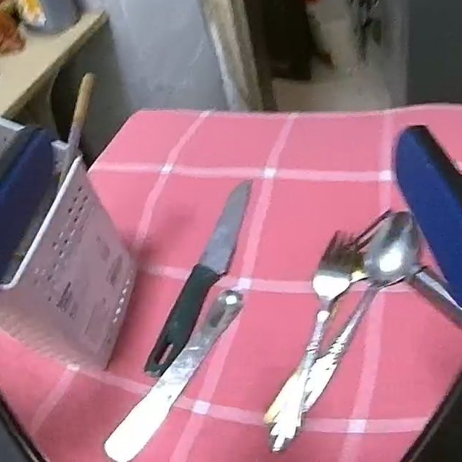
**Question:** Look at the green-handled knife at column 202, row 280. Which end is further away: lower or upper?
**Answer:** upper

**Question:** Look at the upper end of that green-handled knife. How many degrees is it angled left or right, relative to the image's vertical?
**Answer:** right by 26°

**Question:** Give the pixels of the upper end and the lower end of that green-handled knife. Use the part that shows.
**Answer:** column 248, row 180 and column 152, row 375

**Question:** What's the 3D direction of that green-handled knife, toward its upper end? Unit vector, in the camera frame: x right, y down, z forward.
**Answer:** (0.36, -0.83, 0.43)

